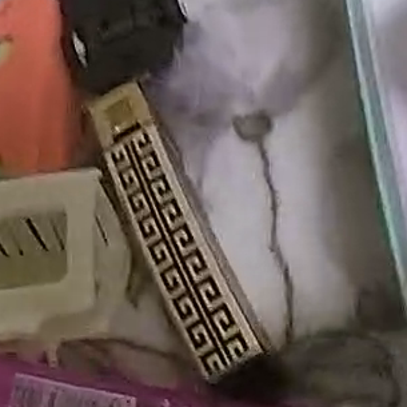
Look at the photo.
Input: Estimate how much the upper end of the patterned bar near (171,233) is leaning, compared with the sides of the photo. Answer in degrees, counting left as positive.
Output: 25
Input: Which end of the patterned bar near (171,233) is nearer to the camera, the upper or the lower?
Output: Lower.
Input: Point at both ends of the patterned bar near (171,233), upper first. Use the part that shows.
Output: (111,91) and (241,370)
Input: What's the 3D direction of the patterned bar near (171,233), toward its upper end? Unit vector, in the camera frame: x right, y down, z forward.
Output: x=-0.39, y=-0.74, z=0.55
